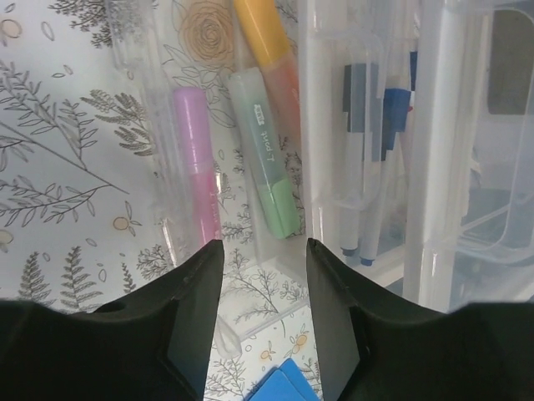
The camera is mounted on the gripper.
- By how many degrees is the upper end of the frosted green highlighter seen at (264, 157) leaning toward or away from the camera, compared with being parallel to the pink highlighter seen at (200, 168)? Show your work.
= Ends: upper (241, 71); lower (286, 237)
Axis, lower to upper (right, down, forward): [-0.26, -0.91, -0.32]
Other ends: upper (187, 87); lower (212, 244)
Other axis, lower to upper: [-0.08, -0.93, -0.35]
Result: 2 deg away from the camera
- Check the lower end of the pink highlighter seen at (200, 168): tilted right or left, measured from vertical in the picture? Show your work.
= Ends: lower (212, 244); upper (187, 87)
Result: right
